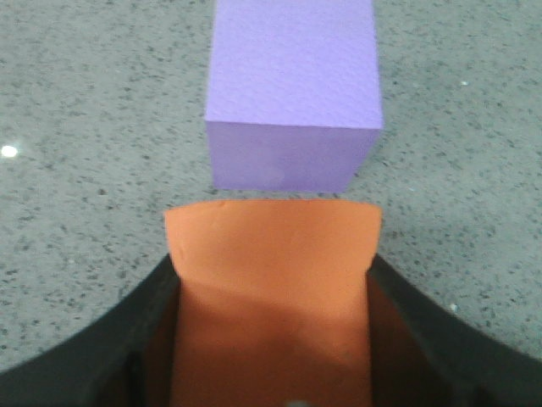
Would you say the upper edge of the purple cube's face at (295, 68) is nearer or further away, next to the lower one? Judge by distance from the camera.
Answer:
Further away.
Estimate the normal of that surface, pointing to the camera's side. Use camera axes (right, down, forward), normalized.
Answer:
x=0.05, y=-0.37, z=-0.93
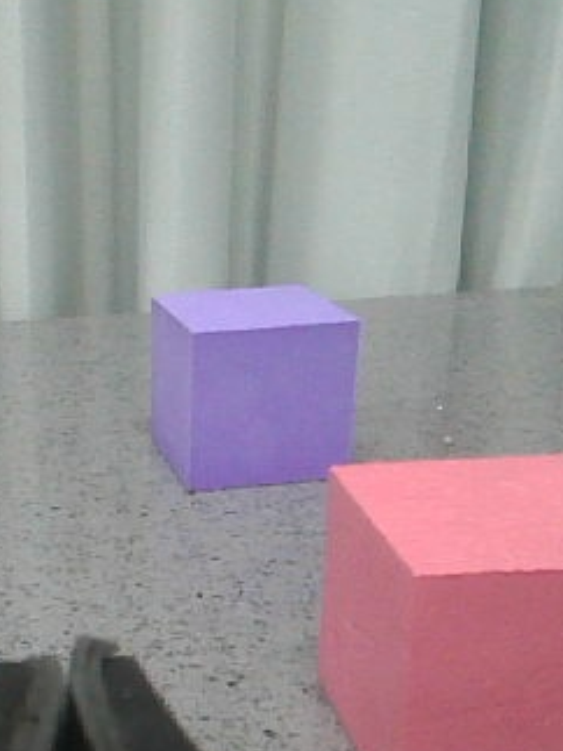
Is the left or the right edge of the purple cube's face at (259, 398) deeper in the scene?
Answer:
Right.
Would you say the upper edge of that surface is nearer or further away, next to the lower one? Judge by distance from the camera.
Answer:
Nearer.
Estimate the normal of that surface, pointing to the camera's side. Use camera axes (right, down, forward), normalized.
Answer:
x=0.33, y=0.29, z=-0.90
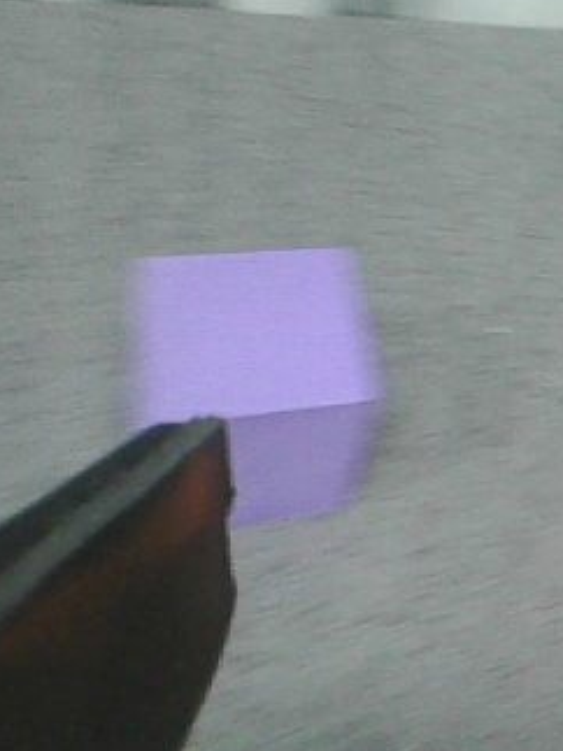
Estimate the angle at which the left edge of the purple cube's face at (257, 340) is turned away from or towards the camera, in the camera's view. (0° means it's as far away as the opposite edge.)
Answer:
2° towards.
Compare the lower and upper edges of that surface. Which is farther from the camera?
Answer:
Upper.
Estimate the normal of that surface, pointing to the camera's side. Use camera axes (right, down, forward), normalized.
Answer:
x=0.04, y=-0.62, z=-0.79
